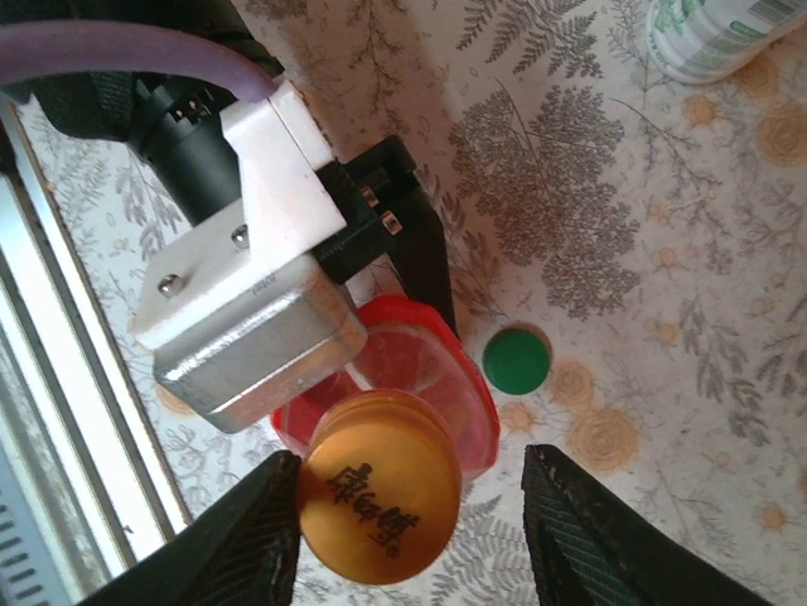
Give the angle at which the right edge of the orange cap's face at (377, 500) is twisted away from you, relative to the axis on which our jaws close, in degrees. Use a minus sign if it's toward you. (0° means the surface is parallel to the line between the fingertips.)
2

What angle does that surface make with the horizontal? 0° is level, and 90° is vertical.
2 degrees

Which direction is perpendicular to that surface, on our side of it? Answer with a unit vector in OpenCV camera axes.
[0.02, 0.03, -1.00]

